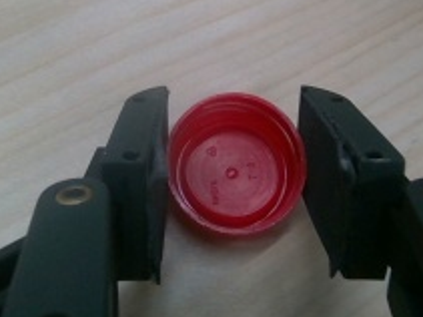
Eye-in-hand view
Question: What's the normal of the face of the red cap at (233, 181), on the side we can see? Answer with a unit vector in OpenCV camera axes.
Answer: [0.08, -0.35, -0.93]

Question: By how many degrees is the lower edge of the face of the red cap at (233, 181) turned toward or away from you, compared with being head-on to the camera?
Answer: 18 deg toward me.

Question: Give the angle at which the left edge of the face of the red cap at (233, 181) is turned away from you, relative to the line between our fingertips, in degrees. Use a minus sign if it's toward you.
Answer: -2

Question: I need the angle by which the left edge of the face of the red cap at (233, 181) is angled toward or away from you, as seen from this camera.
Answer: 8 deg toward me.

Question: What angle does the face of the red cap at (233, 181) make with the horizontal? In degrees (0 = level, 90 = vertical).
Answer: 2 deg.

